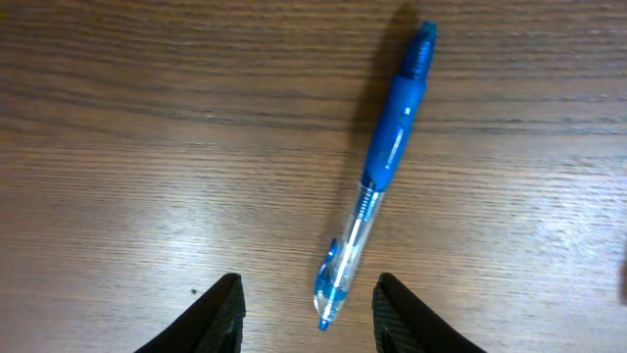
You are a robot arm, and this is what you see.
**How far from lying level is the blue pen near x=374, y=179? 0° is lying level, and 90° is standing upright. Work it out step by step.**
Ends: upper x=433, y=23; lower x=317, y=327
Axis, lower to upper (right, down, forward): [0.23, -0.84, -0.49]
Up: [-0.11, 0.45, -0.89]
Result: 2 degrees

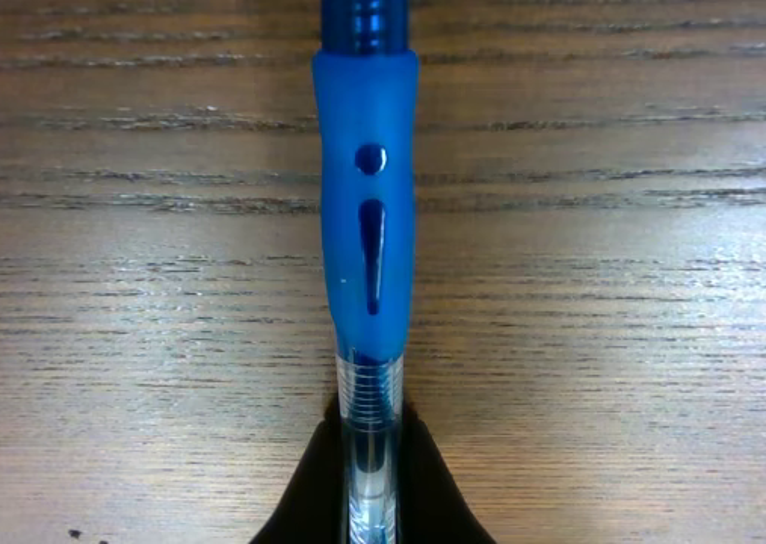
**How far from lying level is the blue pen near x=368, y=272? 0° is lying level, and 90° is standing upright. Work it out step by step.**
Ends: upper x=363, y=0; lower x=374, y=543
Axis, lower to upper (right, down, forward): [0.00, -0.88, -0.48]
Up: [-0.02, 0.58, -0.82]
Result: 7 degrees

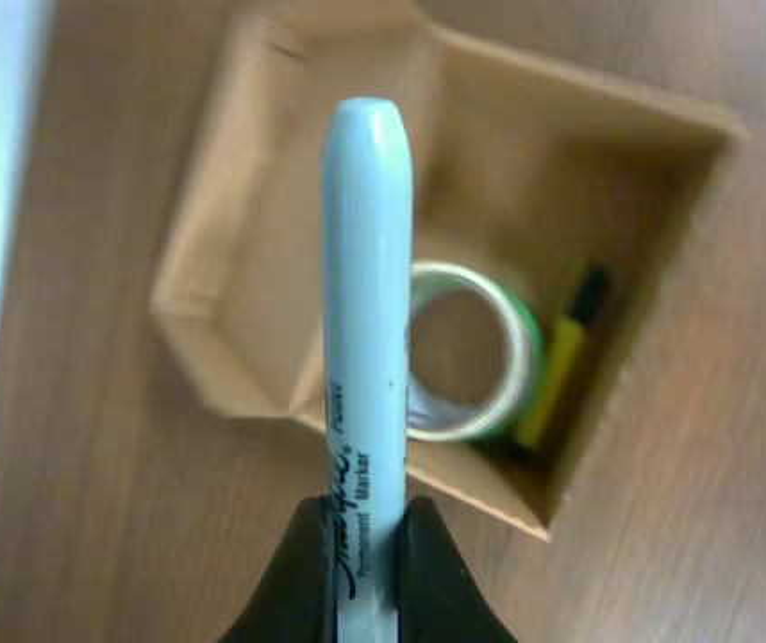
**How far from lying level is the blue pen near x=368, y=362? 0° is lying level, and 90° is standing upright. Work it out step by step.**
Ends: lower x=361, y=642; upper x=375, y=99
Axis, upper to lower (right, down, forward): [-0.03, 0.95, 0.31]
Up: [-0.25, 0.09, -0.97]
Result: 12 degrees

